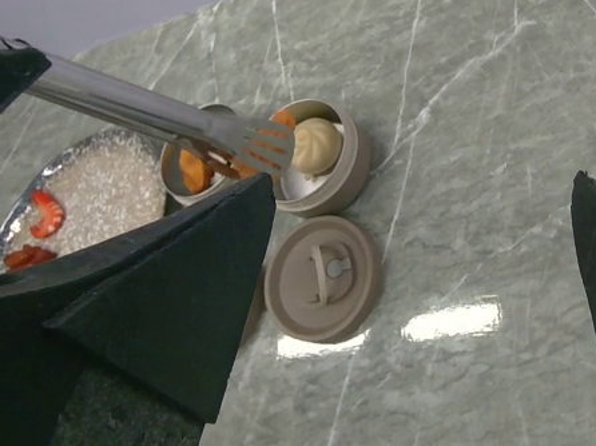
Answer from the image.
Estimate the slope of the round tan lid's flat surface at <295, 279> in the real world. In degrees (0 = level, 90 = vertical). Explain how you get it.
Normal (right, down, forward): x=-0.58, y=-0.23, z=-0.78
Up: x=-0.55, y=-0.26, z=-0.79
Result: 2°.
